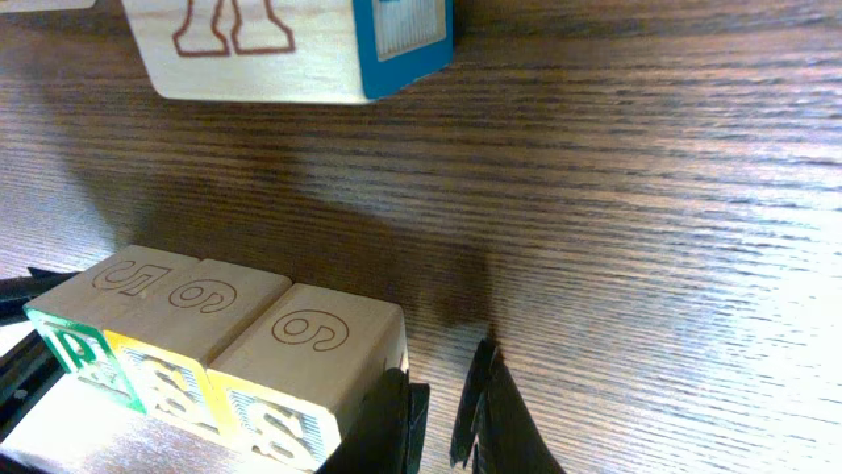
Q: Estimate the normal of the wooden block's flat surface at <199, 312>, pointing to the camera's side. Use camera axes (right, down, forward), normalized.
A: x=-0.05, y=-0.86, z=-0.52
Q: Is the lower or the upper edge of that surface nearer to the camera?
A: the lower edge
